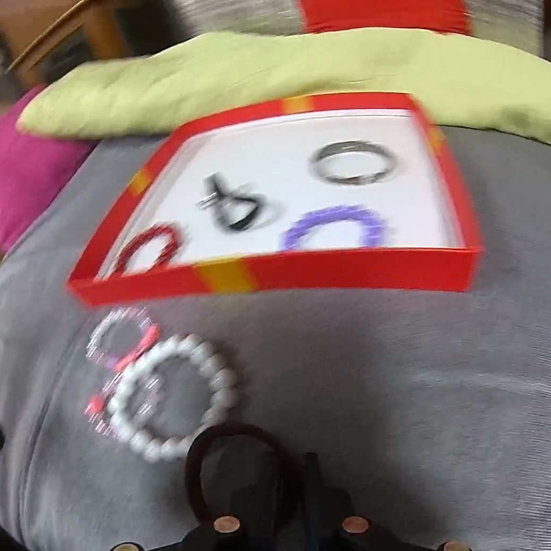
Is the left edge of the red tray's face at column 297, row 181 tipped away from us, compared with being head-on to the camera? Yes
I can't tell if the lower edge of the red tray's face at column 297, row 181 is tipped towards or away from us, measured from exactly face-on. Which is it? Towards us
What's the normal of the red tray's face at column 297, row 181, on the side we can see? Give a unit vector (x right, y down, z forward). x=-0.26, y=-0.66, z=-0.71
